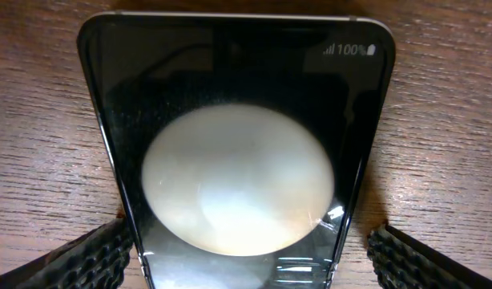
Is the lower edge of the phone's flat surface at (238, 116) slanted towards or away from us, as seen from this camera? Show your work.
Normal (right, down, forward): (-0.06, 0.37, -0.93)
Result: away
